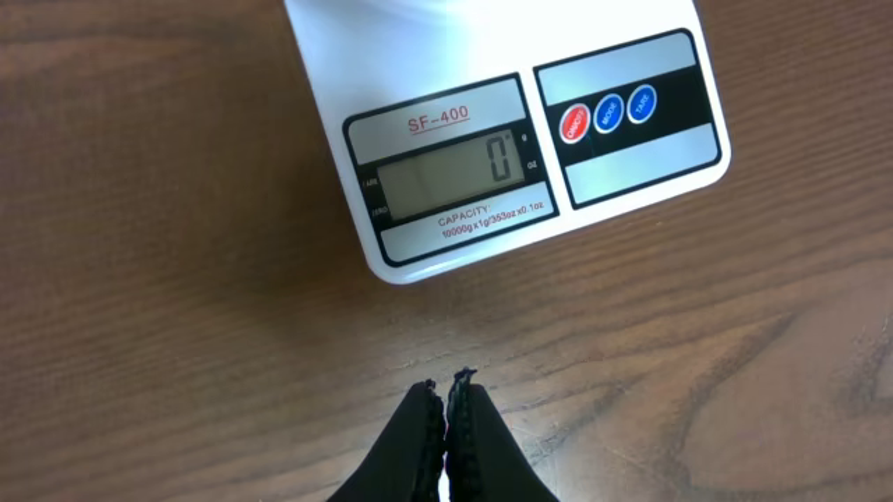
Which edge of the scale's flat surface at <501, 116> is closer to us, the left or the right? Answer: The left edge
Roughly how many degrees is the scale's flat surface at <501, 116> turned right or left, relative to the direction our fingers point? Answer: 9° right
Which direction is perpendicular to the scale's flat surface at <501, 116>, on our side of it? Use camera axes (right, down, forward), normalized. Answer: x=0.14, y=0.02, z=-0.99
